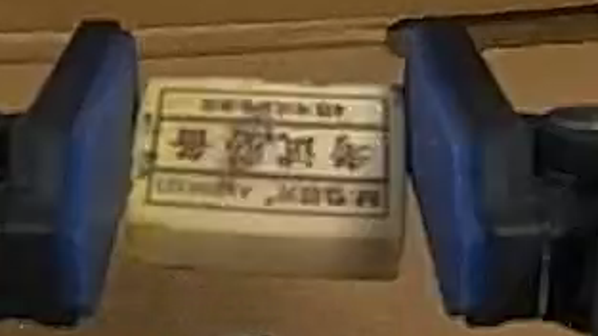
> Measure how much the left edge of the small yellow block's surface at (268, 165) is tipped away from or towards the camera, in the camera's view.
Away by 4 deg.
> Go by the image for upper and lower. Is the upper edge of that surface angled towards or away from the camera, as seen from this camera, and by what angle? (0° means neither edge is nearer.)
Away by 33 deg.
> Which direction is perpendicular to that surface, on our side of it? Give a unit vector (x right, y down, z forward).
(-0.04, -0.54, -0.84)
